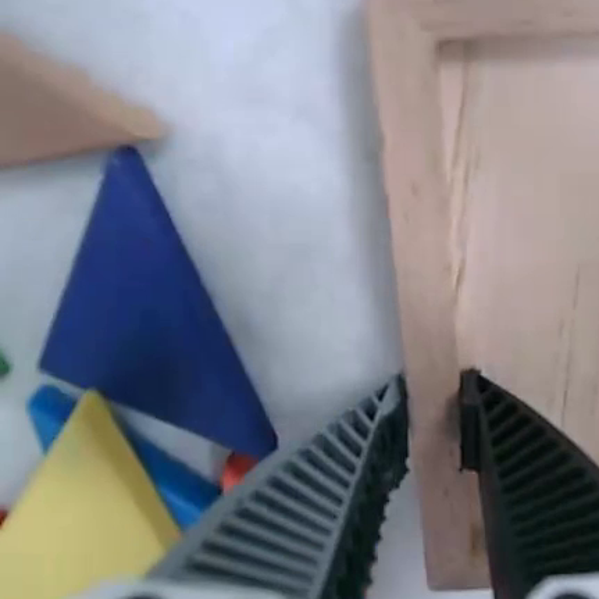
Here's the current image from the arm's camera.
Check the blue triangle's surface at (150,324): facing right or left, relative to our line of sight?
left
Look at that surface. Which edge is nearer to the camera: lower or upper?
upper
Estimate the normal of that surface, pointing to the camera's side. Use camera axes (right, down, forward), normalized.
[-0.27, 0.43, -0.86]
